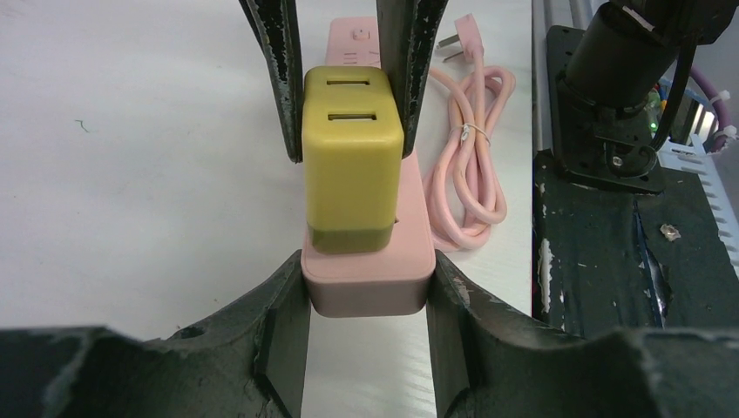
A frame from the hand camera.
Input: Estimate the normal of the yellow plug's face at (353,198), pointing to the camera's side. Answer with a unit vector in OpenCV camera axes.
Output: (0.08, 0.69, -0.72)
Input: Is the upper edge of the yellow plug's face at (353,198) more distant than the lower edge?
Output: No
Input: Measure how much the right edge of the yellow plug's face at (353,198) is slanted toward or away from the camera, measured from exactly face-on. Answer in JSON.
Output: {"direction": "away", "degrees": 4}
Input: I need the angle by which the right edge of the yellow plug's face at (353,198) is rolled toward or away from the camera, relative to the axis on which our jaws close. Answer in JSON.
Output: {"direction": "away", "degrees": 5}
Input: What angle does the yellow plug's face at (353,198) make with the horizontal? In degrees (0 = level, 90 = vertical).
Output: 80°
